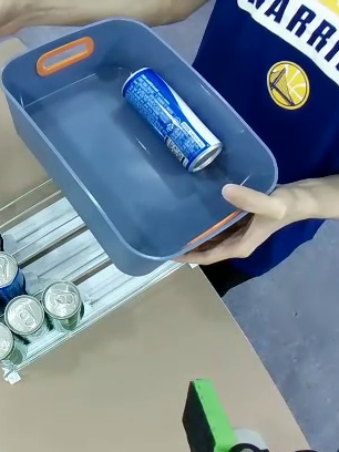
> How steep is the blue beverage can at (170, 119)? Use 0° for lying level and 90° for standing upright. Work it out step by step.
Ends: upper (130, 75); lower (209, 164)
Axis, lower to upper (right, down, forward): [-0.59, -0.79, 0.15]
Up: [0.21, -0.39, -0.90]
Result: 3°
